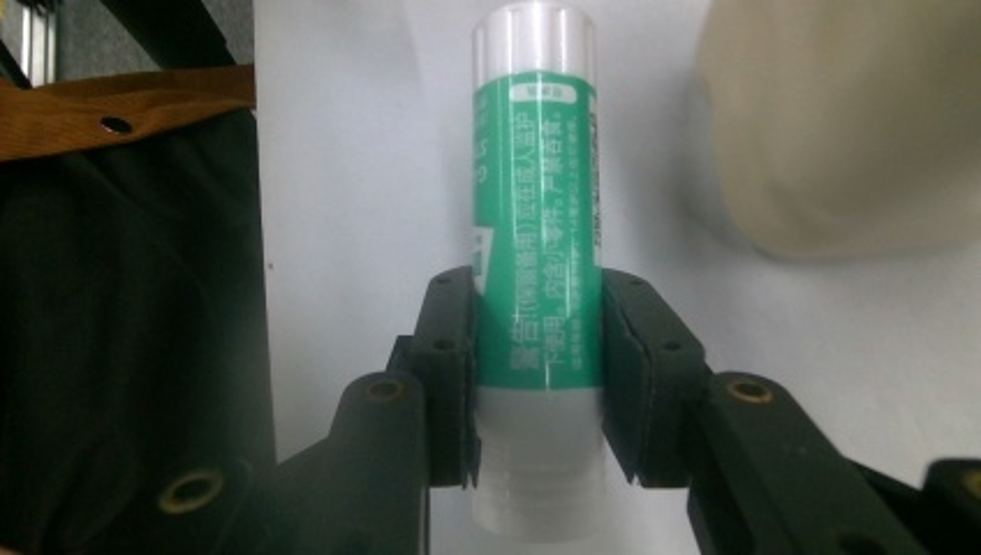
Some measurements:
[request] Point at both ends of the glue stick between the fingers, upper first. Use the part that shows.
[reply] (x=533, y=2) and (x=540, y=540)
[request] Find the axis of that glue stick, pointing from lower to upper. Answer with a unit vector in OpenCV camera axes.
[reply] (-0.01, -1.00, 0.03)
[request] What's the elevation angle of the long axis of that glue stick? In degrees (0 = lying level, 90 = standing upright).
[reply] 11°
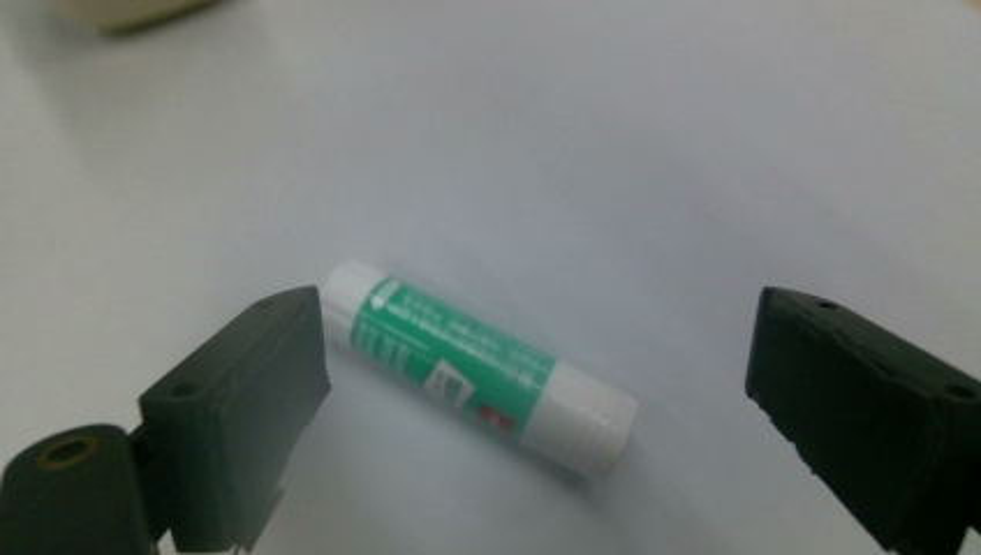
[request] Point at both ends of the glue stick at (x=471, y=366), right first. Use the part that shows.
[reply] (x=622, y=451) and (x=325, y=283)
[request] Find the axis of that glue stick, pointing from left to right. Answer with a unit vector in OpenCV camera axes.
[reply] (0.87, 0.46, -0.18)
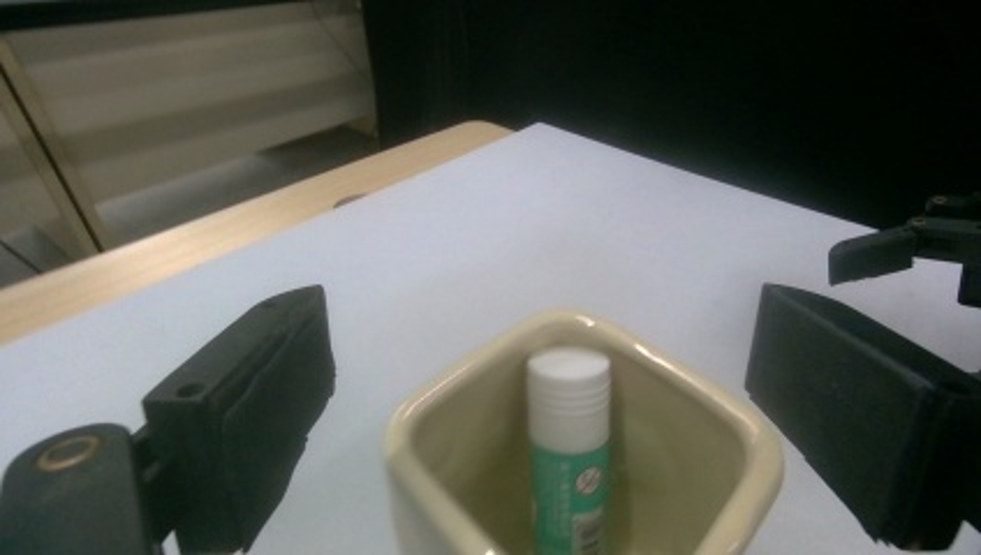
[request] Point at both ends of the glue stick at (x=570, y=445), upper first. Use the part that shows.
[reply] (x=568, y=348) and (x=573, y=554)
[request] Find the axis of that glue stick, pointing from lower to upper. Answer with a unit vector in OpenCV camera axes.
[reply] (-0.05, -0.98, -0.18)
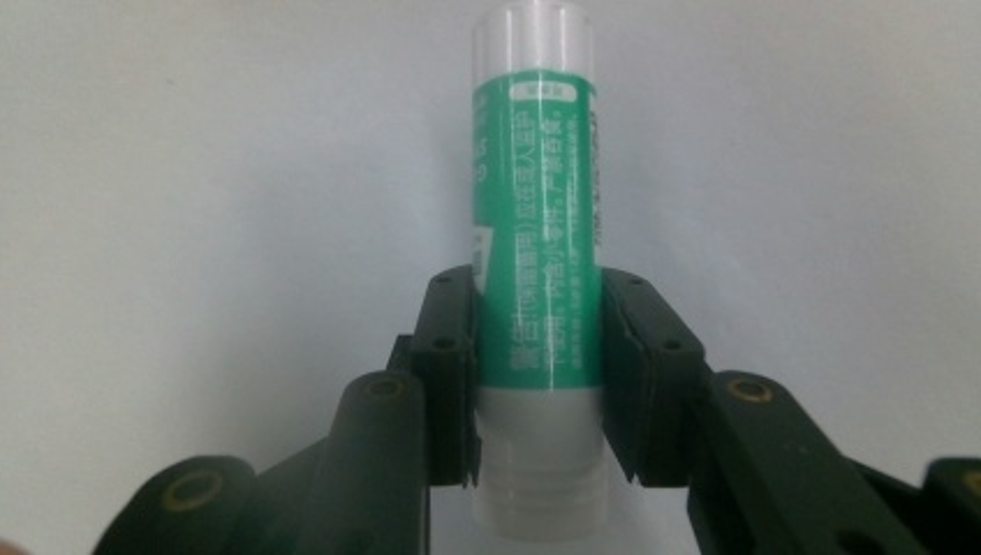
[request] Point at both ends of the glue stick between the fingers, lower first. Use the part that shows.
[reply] (x=537, y=540) and (x=539, y=0)
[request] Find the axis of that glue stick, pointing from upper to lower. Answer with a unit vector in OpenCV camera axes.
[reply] (0.00, 1.00, 0.08)
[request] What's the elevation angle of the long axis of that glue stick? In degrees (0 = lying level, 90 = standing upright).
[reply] 15°
